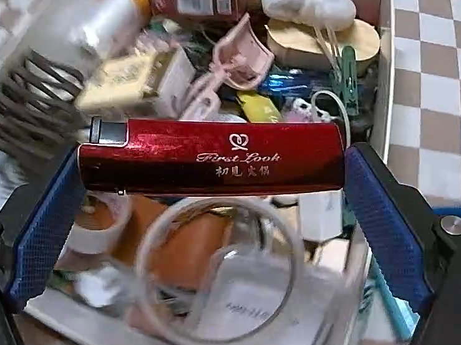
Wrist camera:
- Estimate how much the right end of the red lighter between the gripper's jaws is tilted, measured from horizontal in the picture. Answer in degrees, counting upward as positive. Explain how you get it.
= Ends: right column 343, row 159; left column 77, row 152
Result: -1
